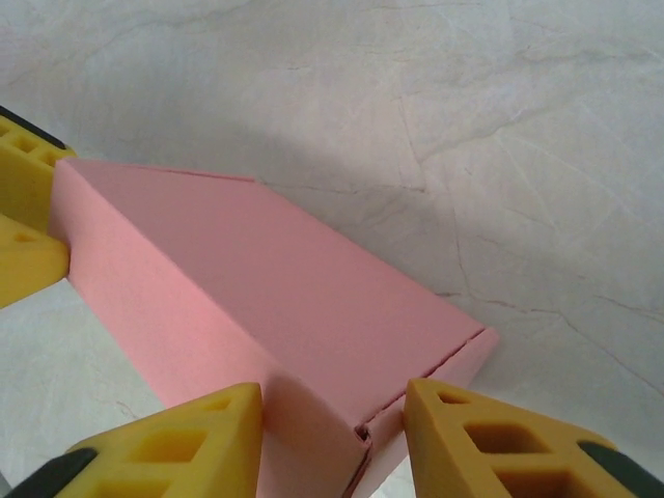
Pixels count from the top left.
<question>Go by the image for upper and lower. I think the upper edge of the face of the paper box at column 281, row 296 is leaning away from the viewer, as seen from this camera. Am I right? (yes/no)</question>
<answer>yes</answer>
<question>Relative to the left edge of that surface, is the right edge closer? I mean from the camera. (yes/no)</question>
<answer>no</answer>
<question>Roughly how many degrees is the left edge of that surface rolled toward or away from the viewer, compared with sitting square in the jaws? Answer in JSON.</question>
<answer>{"direction": "toward", "degrees": 22}</answer>
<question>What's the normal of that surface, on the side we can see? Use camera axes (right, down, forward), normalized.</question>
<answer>[0.36, -0.87, -0.32]</answer>
